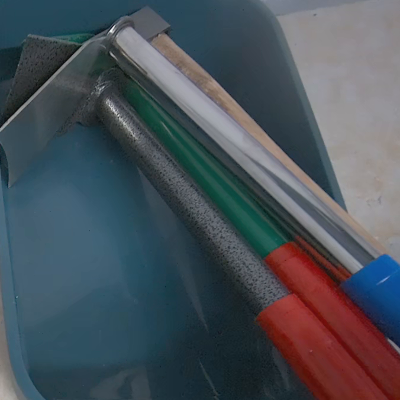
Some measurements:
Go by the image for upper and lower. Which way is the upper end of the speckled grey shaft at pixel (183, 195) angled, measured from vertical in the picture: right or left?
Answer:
left
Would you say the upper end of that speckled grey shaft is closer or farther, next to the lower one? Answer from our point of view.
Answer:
farther
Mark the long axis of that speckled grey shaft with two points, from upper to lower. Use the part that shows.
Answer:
(96, 91) and (273, 303)
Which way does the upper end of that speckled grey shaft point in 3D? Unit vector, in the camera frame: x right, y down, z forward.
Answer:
[-0.61, -0.71, 0.35]
